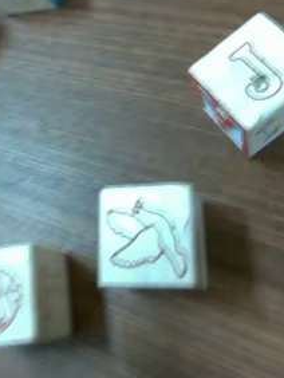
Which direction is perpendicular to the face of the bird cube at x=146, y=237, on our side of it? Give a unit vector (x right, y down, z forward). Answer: [-0.23, -0.20, -0.95]
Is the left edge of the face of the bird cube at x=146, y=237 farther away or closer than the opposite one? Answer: Farther away.
